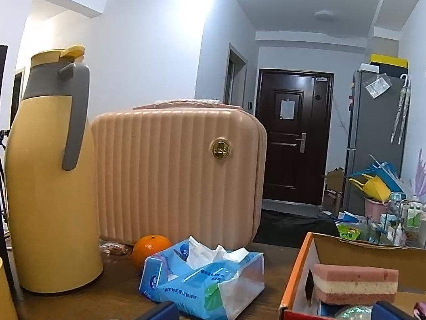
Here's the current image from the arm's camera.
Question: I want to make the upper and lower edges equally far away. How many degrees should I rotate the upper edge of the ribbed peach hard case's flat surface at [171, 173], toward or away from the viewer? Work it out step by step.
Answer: Normal (right, down, forward): x=-0.31, y=0.05, z=-0.95
Result: turn it 6° away from the viewer

